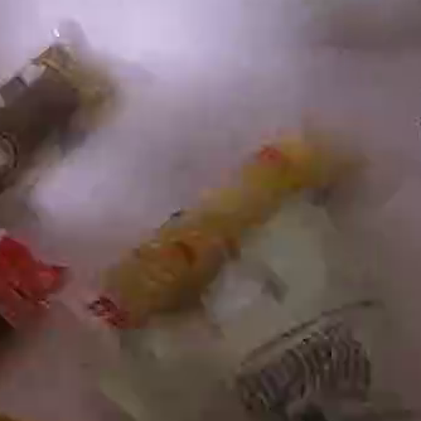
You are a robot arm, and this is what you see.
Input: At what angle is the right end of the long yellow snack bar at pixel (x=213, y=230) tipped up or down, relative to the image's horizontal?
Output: 40° up
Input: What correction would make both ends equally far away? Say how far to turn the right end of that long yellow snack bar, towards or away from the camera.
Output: turn it 13° towards the camera
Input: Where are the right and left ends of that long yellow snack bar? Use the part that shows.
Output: (x=322, y=134) and (x=99, y=321)
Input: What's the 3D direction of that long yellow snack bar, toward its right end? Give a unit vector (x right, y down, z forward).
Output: (0.74, -0.64, 0.23)
